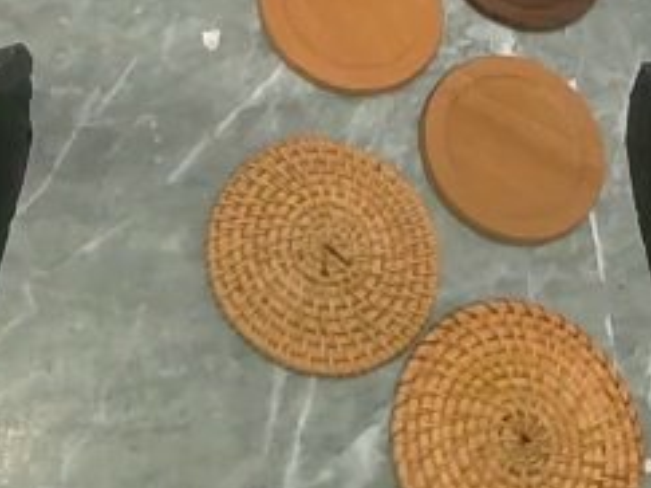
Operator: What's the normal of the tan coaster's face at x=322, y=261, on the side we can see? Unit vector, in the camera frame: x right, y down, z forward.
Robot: [0.24, -0.27, -0.93]
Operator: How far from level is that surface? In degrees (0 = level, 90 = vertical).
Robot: 0 degrees.
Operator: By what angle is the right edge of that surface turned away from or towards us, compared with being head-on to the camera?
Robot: 14 degrees away from us.
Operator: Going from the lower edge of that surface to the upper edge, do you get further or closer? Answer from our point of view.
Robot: Further.
